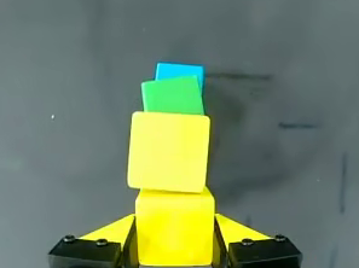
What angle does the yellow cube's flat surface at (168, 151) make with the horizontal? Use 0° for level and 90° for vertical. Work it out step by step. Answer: Normal (right, down, forward): (-0.04, -0.07, -1.00)
Up: (-0.06, -0.05, -1.00)
Result: 1 degree.
